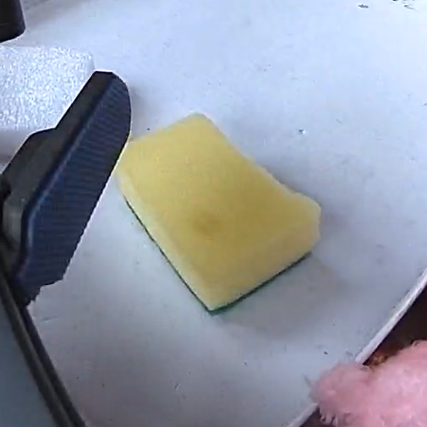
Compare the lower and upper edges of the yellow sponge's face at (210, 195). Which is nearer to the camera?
Lower
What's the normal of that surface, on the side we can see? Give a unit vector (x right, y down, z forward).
[-0.08, -0.52, -0.85]
